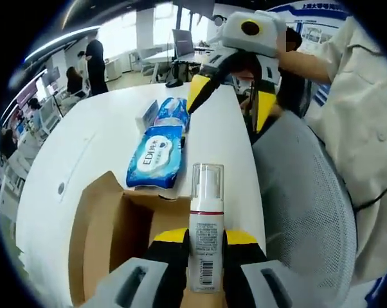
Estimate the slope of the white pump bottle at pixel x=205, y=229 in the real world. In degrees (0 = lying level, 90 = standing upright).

14 degrees

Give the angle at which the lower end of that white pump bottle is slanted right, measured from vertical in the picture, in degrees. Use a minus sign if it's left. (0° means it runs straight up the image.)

0

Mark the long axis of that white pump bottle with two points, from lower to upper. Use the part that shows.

x=206, y=292 and x=205, y=163

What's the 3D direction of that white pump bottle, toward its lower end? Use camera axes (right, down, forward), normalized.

[-0.04, 0.90, -0.44]

